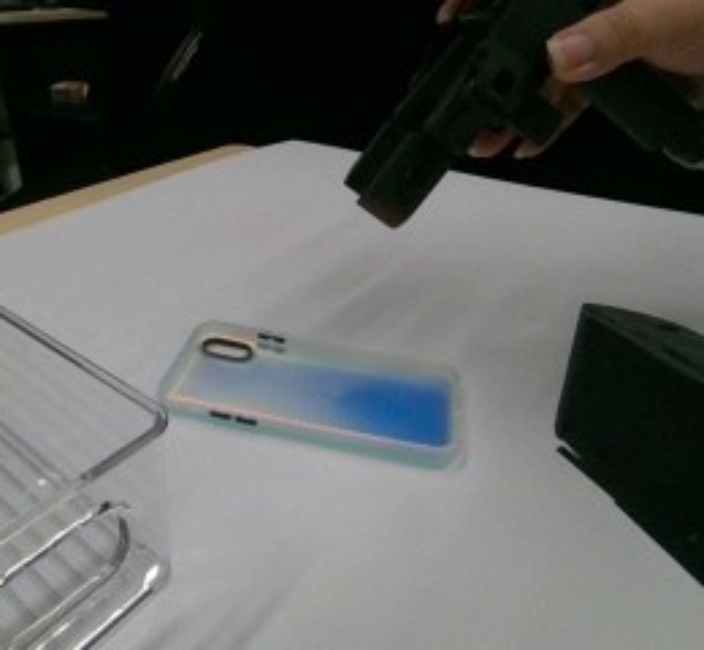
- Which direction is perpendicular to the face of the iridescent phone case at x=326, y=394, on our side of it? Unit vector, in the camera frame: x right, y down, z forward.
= (0.11, -0.86, -0.50)
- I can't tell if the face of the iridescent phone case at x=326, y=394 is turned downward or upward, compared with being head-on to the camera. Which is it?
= upward
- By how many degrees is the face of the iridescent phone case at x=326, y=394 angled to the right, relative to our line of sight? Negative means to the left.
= 9
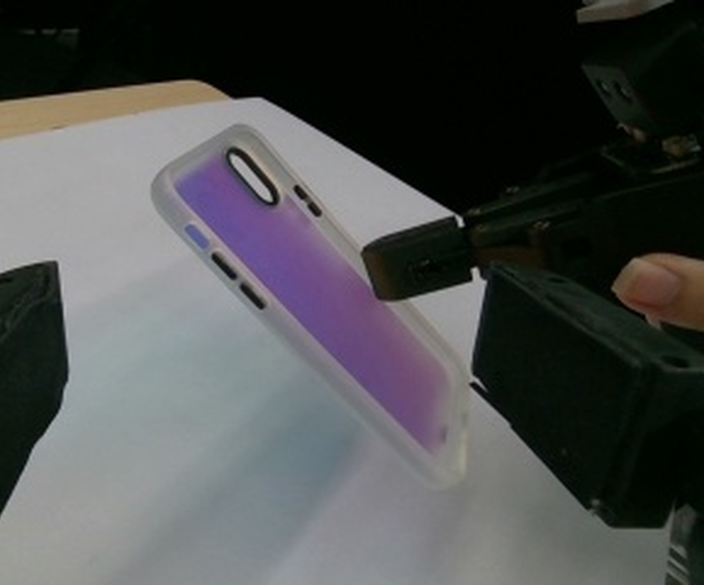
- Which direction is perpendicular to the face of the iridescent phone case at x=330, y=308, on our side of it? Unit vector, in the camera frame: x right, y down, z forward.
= (0.73, -0.56, -0.39)
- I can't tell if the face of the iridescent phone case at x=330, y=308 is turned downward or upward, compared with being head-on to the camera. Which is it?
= upward
